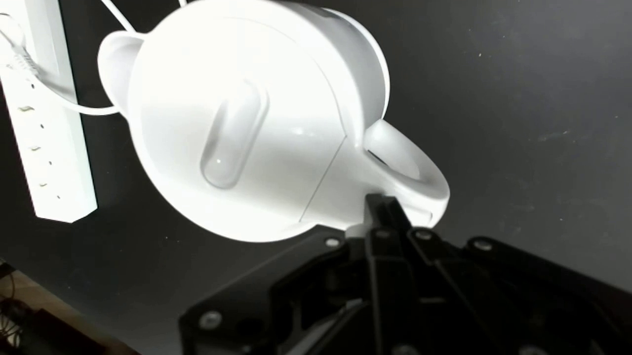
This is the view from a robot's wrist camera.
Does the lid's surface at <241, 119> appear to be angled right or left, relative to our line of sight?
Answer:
Left
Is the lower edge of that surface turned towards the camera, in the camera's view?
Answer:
No
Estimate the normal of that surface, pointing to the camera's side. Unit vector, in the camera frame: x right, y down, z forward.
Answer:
[-0.11, 0.30, -0.95]
